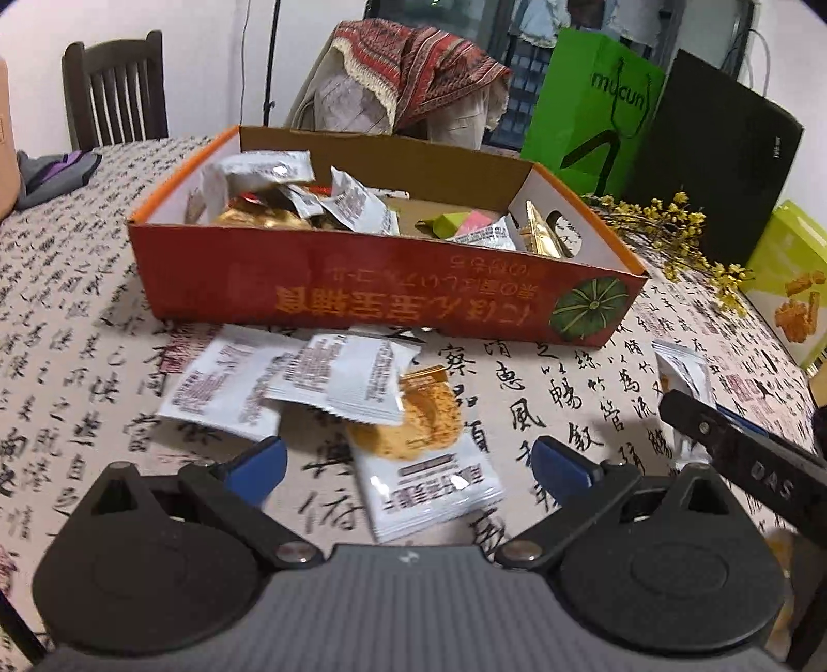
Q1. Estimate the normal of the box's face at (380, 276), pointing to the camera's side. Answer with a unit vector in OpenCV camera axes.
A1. x=0.10, y=0.73, z=-0.68

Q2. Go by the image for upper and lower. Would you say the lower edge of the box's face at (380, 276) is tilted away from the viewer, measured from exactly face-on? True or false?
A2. True

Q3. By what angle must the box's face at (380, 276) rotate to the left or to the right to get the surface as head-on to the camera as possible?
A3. Turn it 3° left

